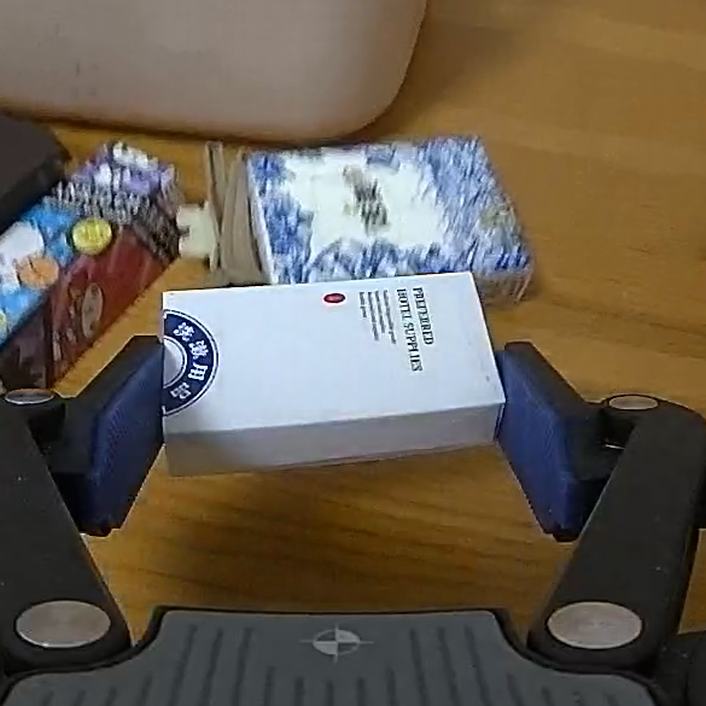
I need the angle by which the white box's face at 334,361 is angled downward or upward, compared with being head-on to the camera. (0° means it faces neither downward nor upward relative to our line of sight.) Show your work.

Normal (right, down, forward): x=-0.02, y=-0.54, z=-0.84
Result: Upward by 32 deg

